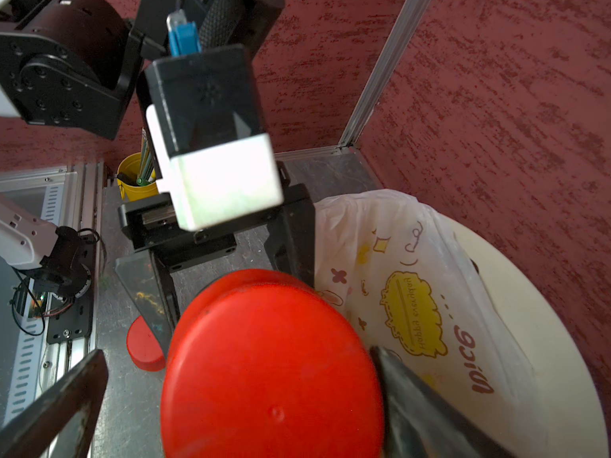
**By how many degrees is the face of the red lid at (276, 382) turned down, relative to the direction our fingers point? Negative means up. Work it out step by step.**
Normal (right, down, forward): x=0.28, y=-0.08, z=-0.96
Fingers: x=-0.22, y=-0.49, z=0.84
Result: -34

